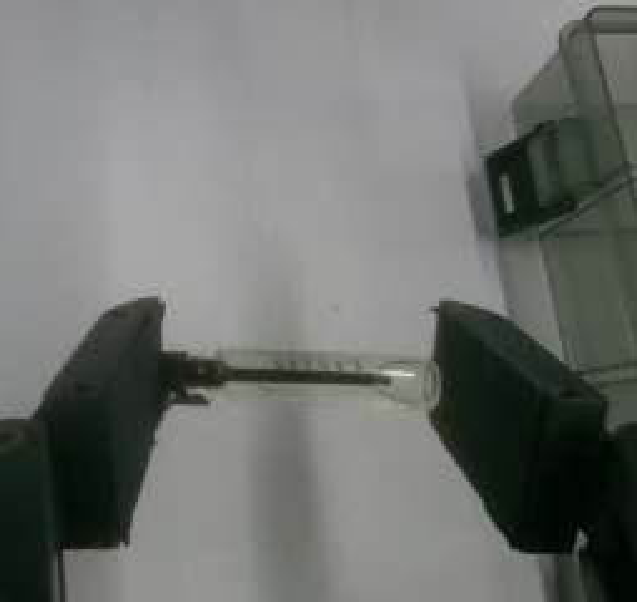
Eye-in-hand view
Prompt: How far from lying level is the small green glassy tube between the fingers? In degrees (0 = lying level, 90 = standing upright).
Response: 9 deg

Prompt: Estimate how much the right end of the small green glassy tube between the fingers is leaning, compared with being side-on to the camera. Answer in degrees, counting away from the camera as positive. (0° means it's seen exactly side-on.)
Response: 2

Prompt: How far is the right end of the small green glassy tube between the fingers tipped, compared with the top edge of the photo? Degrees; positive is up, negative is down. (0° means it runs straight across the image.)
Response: -3

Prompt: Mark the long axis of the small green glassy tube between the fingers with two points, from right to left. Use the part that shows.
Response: <440, 386> and <185, 374>

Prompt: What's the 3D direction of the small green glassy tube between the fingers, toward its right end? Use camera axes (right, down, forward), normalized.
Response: (1.00, 0.04, 0.05)

